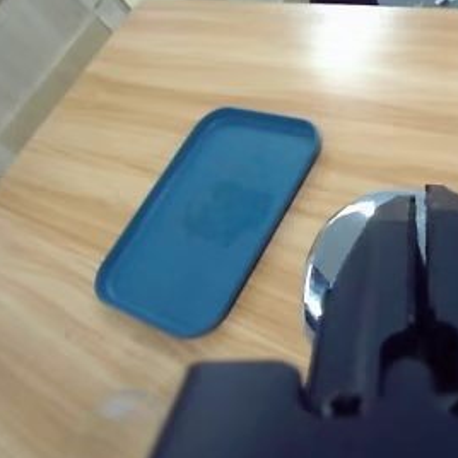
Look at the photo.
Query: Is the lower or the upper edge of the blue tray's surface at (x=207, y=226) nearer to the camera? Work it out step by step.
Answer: Normal (right, down, forward): x=-0.58, y=-0.46, z=-0.68
Result: The lower edge
